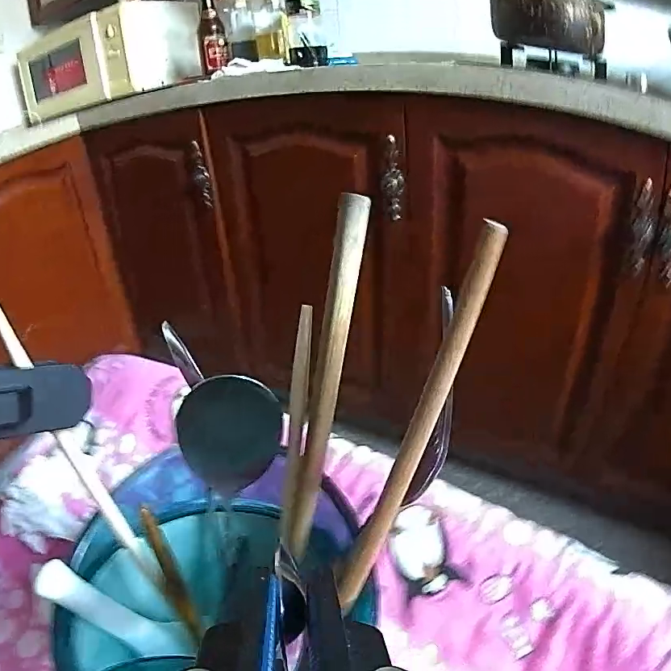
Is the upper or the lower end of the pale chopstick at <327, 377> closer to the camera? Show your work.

Ends: upper <356, 194>; lower <295, 561>
Axis, lower to upper (right, down, forward): [0.16, -0.96, -0.21]
Result: Upper.

